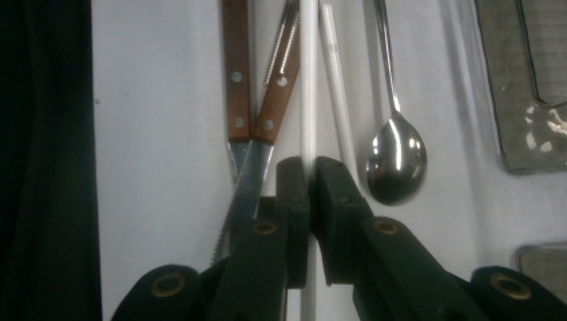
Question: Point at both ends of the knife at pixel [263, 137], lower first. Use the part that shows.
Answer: [223, 264] and [305, 3]

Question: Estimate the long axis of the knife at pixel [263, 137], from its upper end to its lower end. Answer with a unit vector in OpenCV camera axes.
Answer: x=-0.28, y=0.95, z=-0.13

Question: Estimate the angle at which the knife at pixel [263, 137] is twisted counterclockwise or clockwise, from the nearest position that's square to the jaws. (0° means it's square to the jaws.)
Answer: Clockwise by 18 degrees.

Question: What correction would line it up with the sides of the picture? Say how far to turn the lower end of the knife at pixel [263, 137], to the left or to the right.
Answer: Turn it to the right by 17 degrees.

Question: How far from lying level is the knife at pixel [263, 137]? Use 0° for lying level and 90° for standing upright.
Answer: 1 degree.

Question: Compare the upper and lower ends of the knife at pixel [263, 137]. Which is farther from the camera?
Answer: The upper end.

